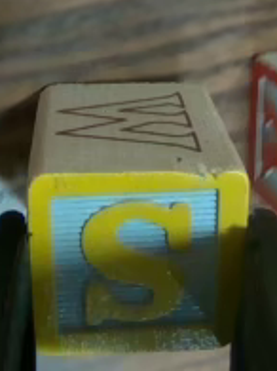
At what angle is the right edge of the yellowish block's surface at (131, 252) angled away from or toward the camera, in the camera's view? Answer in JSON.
{"direction": "away", "degrees": 4}
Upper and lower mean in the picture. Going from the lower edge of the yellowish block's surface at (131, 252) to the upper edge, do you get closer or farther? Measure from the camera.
closer
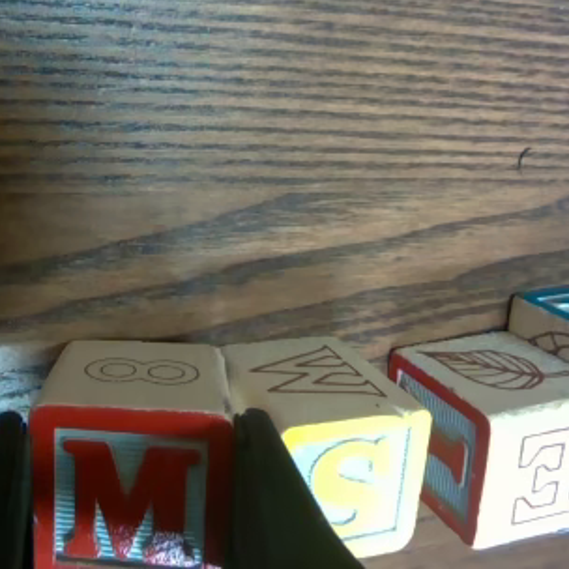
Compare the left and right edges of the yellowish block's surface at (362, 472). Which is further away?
the right edge
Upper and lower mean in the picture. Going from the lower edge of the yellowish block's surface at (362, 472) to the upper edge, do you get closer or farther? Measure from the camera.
closer
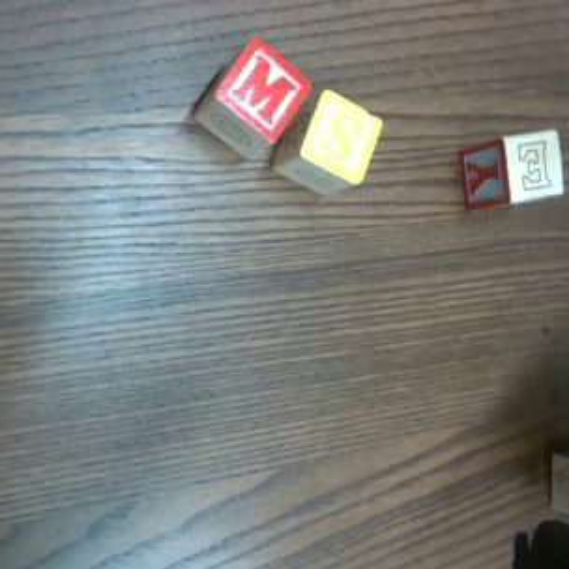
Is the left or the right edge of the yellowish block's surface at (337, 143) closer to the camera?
the left edge
